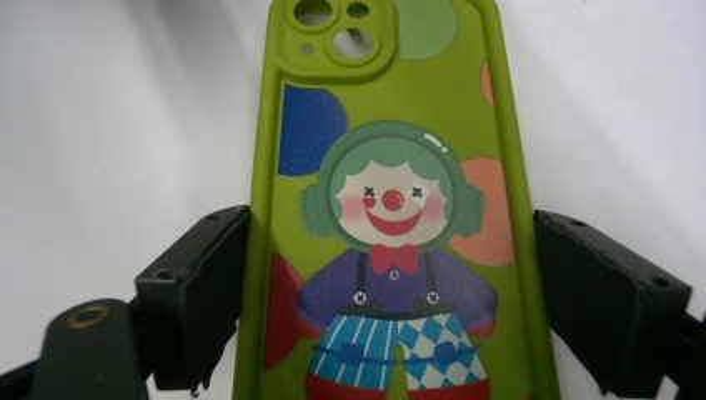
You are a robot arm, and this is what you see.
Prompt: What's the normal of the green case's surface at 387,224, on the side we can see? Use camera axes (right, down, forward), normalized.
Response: [0.00, -0.31, -0.95]

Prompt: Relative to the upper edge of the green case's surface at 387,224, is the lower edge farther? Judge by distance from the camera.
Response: no

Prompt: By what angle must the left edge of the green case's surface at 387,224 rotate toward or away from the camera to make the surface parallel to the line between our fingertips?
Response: turn it 1° toward the camera

